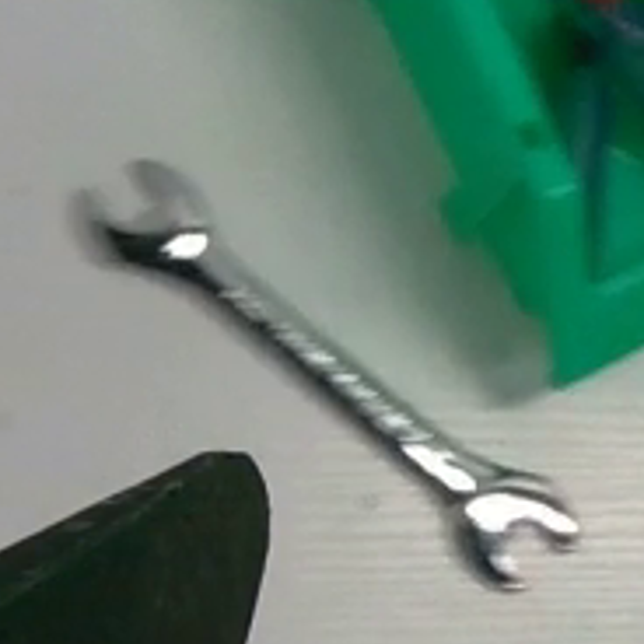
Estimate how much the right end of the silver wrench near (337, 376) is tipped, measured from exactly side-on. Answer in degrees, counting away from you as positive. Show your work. Ends: right (558, 564); left (101, 174)
Axis, left to right (right, down, forward): [0.75, 0.66, -0.05]
Result: -1
